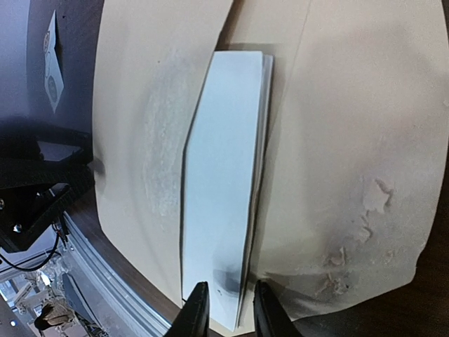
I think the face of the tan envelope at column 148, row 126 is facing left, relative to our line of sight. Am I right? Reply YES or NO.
YES
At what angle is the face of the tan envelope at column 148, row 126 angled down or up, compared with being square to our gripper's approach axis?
8 degrees up
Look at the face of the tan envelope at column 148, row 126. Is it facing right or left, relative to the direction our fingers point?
left
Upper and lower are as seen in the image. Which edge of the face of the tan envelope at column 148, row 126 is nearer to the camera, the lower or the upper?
upper
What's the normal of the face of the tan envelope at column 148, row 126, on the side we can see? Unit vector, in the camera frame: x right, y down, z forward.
x=-0.62, y=0.23, z=-0.75
